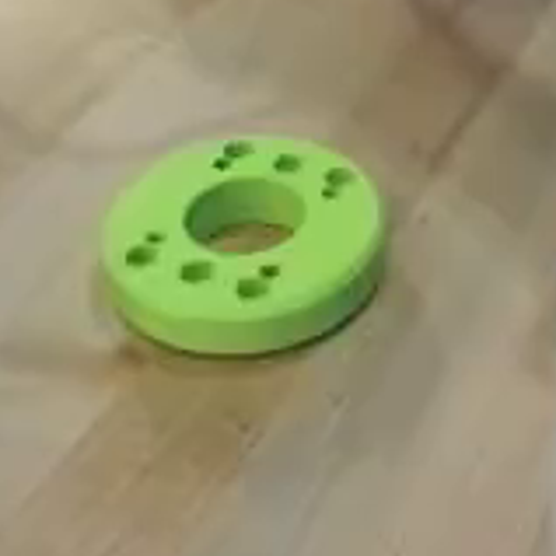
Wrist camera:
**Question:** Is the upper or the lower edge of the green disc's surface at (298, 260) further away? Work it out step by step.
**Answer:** Normal (right, down, forward): (-0.09, -0.72, -0.69)
Result: Upper.

